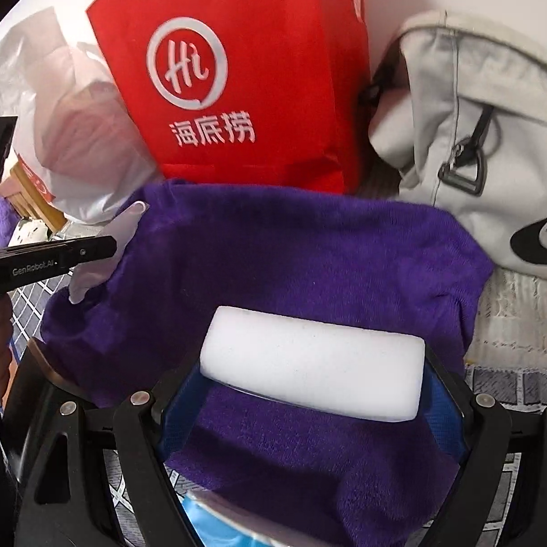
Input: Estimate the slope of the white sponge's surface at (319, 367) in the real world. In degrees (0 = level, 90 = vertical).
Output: 4 degrees
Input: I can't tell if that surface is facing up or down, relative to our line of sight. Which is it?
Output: up
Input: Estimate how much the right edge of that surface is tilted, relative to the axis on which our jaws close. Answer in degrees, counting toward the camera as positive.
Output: 6
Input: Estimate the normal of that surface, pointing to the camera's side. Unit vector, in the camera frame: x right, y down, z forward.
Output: [-0.22, -0.50, -0.84]
